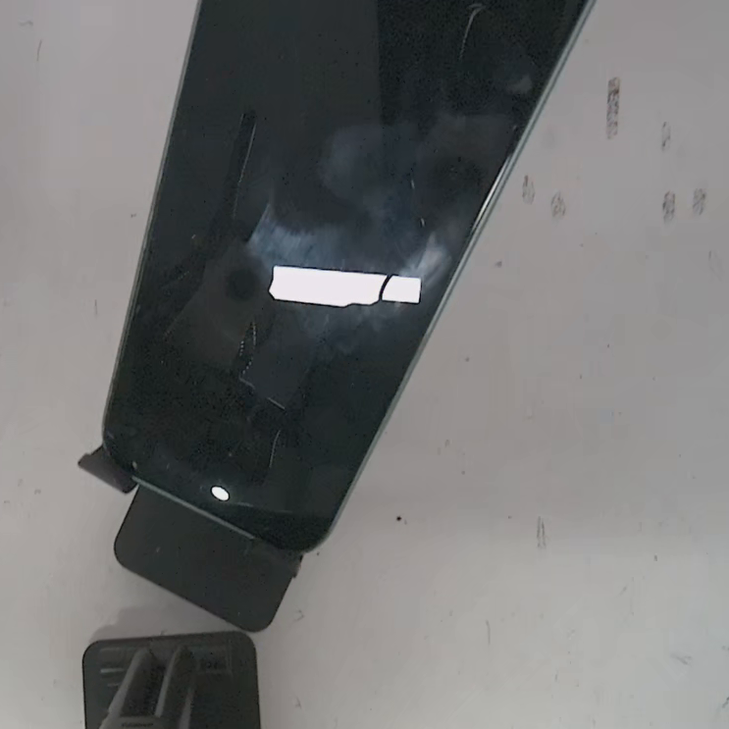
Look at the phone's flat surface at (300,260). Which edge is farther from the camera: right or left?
the left edge
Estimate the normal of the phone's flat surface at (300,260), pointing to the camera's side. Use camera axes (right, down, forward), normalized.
x=-0.08, y=0.19, z=-0.98
